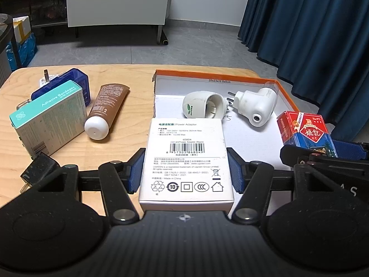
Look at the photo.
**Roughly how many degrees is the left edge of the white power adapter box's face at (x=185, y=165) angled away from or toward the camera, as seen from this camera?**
away by 1°

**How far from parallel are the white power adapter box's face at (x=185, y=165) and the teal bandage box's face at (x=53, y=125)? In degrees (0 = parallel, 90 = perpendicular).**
82°

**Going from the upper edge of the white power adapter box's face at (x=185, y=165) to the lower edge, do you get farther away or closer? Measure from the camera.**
closer

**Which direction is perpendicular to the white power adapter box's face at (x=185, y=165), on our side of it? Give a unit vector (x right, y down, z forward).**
[-0.01, -0.69, -0.73]

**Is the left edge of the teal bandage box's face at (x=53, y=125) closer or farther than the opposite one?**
closer

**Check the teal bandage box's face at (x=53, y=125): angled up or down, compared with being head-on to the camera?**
down

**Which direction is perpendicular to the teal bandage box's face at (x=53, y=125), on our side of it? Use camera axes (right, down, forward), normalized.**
[0.82, 0.49, -0.30]

